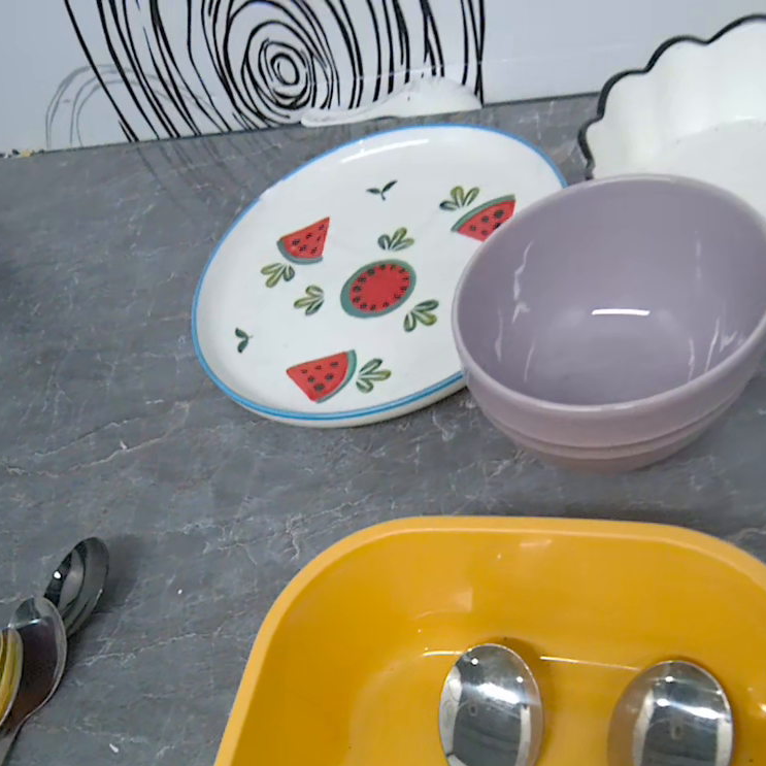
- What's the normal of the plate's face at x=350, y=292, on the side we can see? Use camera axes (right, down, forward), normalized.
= (-0.28, -0.69, -0.67)
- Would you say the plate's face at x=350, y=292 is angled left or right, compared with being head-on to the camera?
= left
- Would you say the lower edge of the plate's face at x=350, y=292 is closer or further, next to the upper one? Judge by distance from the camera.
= closer
